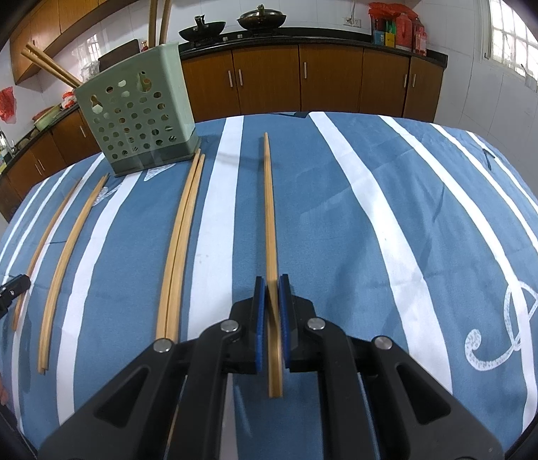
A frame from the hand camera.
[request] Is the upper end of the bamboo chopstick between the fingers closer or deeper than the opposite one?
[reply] deeper
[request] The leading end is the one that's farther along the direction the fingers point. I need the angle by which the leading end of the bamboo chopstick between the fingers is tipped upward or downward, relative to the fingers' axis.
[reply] 35 degrees up
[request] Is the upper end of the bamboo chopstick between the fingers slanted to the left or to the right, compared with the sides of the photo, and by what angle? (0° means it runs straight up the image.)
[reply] 2 degrees left
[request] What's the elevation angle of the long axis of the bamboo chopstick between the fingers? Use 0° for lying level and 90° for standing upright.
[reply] 0 degrees
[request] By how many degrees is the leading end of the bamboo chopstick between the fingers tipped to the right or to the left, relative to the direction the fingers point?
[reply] 2 degrees left
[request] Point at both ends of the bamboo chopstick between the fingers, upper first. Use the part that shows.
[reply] (266, 132) and (276, 397)
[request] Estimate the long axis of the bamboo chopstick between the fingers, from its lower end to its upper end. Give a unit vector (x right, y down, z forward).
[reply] x=-0.03, y=-0.76, z=0.64
